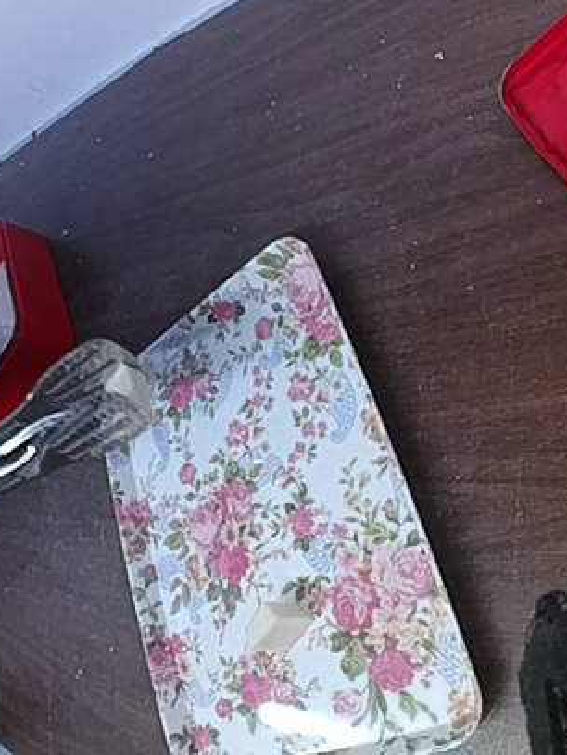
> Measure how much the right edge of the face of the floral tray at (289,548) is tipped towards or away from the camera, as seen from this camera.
towards by 39 degrees
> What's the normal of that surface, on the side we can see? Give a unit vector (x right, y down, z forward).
(-0.64, -0.18, -0.75)
